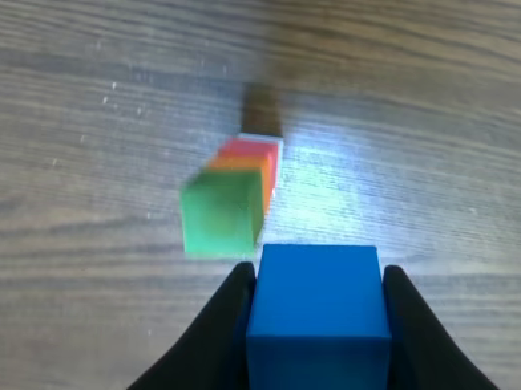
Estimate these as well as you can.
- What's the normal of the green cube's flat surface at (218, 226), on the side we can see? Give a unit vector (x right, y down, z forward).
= [-0.15, 0.27, -0.95]
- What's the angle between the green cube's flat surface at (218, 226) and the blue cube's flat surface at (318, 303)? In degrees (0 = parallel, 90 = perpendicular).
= 73 deg
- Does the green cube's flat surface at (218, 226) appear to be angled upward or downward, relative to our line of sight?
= Down
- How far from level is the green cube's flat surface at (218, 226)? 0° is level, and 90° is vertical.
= 2 deg
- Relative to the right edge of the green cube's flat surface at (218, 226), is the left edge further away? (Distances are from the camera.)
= Yep
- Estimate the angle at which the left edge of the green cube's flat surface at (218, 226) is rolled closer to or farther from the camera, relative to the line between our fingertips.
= 1 deg farther
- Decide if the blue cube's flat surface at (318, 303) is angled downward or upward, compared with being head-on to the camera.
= Up
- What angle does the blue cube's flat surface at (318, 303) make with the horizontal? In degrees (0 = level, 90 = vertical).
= 75 deg
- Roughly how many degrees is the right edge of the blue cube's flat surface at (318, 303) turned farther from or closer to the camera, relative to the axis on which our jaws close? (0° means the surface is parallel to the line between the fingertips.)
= 1 deg farther
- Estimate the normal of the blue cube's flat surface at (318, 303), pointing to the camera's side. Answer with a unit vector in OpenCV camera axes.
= [-0.03, -0.84, -0.54]
